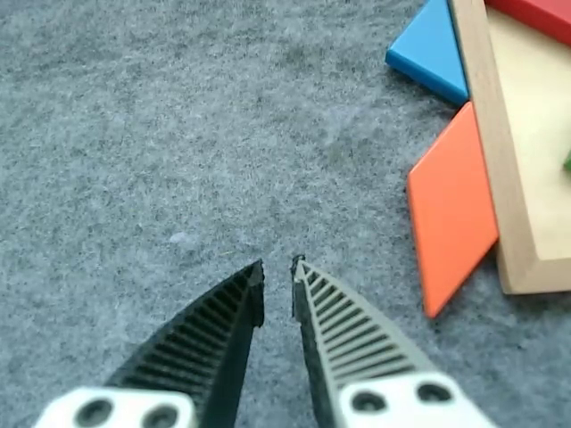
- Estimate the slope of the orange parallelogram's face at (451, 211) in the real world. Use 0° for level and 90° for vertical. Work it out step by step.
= Normal (right, down, forward): (-0.17, -0.21, -0.96)
Up: (-0.19, -0.20, -0.96)
Result: 1 deg
